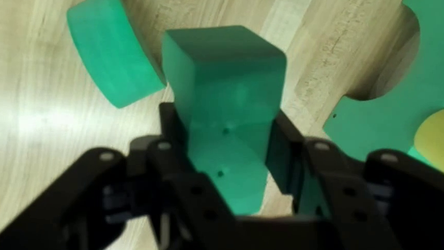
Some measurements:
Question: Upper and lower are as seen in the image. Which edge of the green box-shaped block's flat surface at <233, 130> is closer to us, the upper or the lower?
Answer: the upper edge

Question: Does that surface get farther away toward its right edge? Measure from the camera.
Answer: yep

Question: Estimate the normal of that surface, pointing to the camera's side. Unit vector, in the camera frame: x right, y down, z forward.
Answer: (0.31, 0.48, -0.82)

